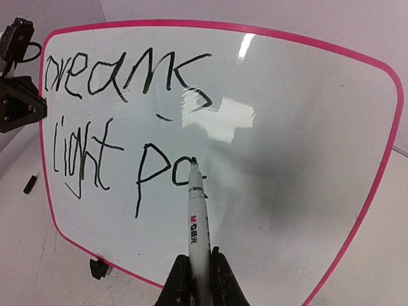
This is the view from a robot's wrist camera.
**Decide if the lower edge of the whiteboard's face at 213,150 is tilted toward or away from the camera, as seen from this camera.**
Away.

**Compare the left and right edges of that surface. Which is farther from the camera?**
Left.

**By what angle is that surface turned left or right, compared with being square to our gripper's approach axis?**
17 degrees left.

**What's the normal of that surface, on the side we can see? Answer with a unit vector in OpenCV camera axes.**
x=-0.26, y=0.27, z=-0.92

